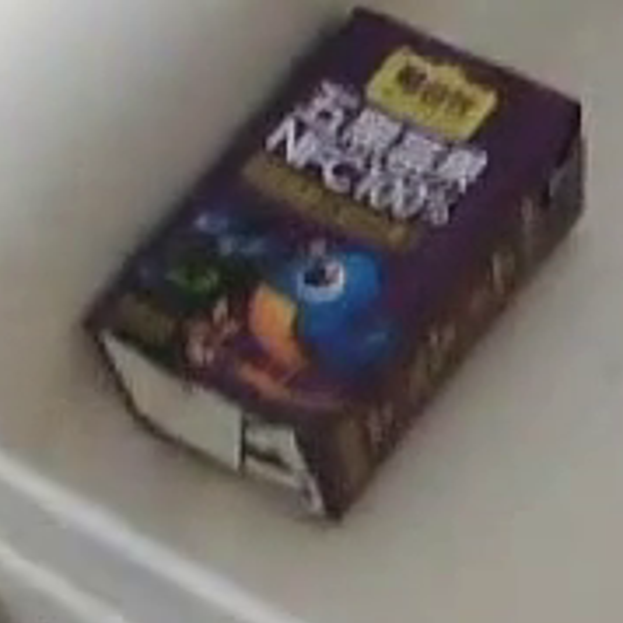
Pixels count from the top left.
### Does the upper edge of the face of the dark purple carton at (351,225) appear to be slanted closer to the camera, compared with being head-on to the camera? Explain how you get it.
Normal (right, down, forward): [-0.05, -0.55, -0.83]
Result: No

